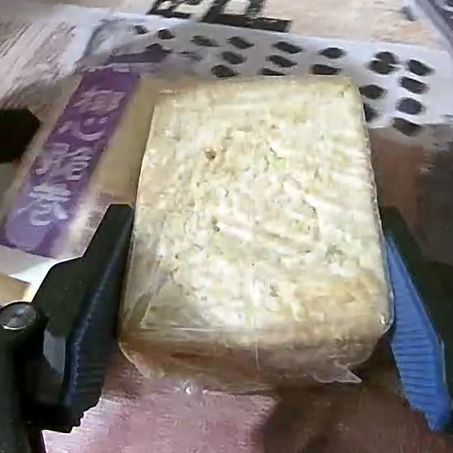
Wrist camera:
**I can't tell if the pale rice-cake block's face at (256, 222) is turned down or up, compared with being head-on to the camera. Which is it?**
up

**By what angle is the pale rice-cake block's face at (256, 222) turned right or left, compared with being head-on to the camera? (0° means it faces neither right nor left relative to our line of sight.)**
left by 3°

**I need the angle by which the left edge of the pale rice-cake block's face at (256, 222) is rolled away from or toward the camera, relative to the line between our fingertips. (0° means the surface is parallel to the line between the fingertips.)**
away from the camera by 3°

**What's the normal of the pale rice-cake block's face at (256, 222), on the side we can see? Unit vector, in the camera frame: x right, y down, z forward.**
x=-0.09, y=-0.50, z=-0.86

